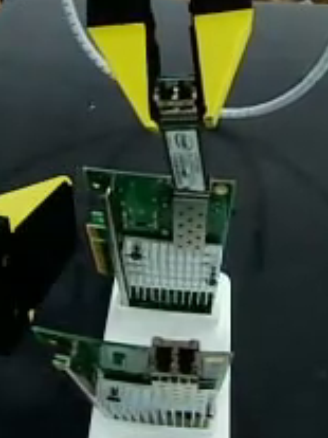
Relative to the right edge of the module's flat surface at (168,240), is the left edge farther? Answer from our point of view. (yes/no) yes
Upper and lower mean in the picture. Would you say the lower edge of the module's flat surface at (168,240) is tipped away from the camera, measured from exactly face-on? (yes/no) yes
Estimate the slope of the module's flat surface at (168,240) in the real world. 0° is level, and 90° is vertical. 86°
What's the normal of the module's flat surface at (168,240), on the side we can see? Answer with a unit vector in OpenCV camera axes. [-0.15, 0.77, -0.62]
